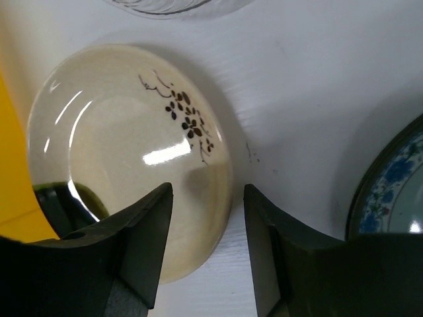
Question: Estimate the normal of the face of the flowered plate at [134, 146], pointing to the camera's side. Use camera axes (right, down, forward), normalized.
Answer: x=-0.35, y=0.20, z=-0.91

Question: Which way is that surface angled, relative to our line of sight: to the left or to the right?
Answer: left

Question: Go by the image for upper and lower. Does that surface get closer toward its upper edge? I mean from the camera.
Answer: yes

